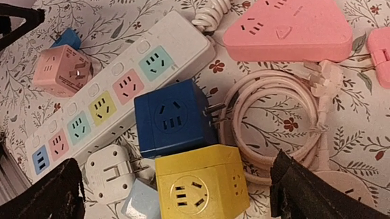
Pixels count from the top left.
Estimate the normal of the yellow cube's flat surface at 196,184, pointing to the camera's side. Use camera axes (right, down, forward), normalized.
(-0.42, -0.25, -0.87)
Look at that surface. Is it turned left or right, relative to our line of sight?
Left
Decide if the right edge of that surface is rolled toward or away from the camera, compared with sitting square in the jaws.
Toward
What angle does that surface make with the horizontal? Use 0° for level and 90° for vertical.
7°
